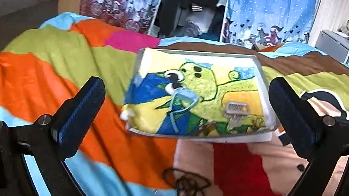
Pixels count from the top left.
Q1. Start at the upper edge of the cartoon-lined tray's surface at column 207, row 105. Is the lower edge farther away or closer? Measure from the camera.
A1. closer

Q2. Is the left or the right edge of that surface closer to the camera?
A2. the left edge

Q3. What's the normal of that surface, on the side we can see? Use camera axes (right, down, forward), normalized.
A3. [0.11, -0.54, -0.83]

